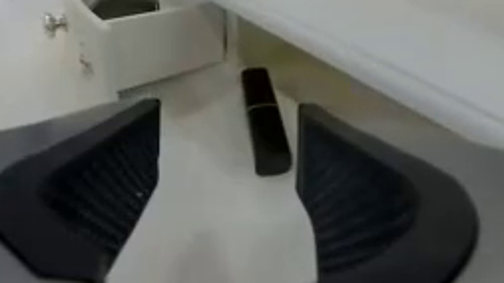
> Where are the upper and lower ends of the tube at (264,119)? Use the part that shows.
(252,67) and (277,174)
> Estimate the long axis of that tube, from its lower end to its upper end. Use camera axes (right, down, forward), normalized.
[-0.14, -0.83, 0.54]
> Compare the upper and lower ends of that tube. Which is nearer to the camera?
Lower
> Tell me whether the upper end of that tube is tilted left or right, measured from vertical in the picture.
Left
